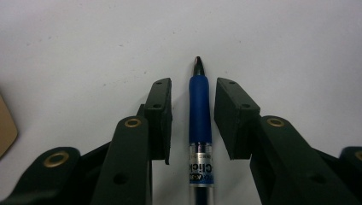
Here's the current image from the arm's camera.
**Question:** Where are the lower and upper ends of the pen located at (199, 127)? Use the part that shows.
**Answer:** (201, 204) and (197, 56)

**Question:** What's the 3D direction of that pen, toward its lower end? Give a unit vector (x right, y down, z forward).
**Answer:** x=-0.01, y=0.92, z=-0.39

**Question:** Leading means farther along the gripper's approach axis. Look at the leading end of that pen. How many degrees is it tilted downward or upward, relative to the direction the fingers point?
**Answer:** 50 degrees upward.

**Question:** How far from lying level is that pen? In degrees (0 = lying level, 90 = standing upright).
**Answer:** 1 degree.

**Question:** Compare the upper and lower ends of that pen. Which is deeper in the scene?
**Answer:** The upper end.

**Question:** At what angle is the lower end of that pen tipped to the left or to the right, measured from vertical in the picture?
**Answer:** 1 degree to the right.

